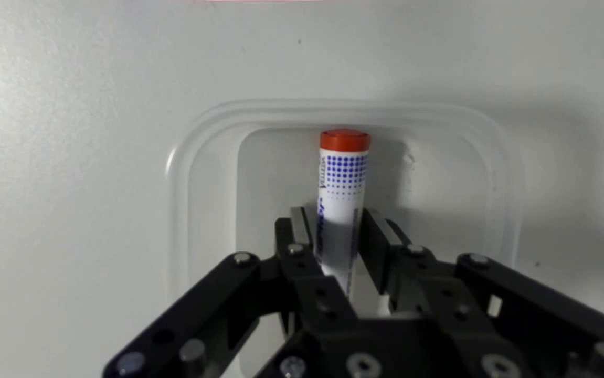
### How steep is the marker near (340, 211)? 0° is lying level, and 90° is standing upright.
4 degrees

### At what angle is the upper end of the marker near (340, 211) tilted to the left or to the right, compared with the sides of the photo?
right by 3 degrees

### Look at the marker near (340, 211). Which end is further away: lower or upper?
lower

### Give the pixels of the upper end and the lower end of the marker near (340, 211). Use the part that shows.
(344, 128) and (336, 294)

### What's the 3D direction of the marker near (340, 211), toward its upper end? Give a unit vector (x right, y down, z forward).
x=0.01, y=-0.95, z=-0.32

